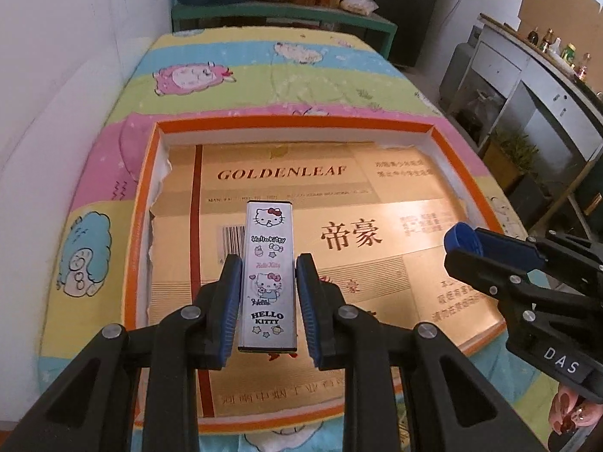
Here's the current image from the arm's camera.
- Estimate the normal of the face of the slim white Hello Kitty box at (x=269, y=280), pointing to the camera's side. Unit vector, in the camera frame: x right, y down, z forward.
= x=0.19, y=-0.50, z=-0.85
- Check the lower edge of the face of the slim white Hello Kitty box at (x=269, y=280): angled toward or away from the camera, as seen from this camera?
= Toward.
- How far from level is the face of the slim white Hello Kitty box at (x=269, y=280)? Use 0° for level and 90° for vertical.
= 3°.
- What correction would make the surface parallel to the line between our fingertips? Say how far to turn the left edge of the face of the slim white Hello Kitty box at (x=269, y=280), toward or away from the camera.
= Turn it away from the camera by 5°.
